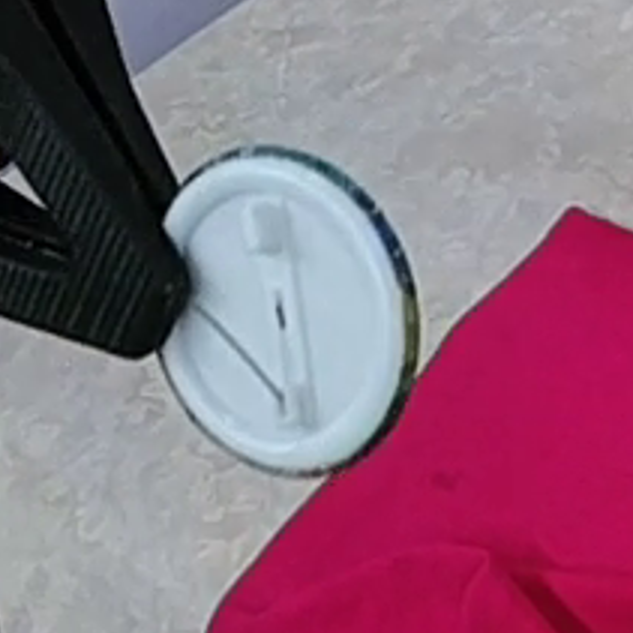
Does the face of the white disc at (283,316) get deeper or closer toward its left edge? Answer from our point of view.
Deeper.

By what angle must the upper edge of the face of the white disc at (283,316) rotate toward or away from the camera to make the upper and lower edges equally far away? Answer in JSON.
{"turn": "away", "degrees": 16}

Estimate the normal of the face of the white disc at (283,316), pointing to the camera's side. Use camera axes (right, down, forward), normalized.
[-0.57, 0.22, -0.80]

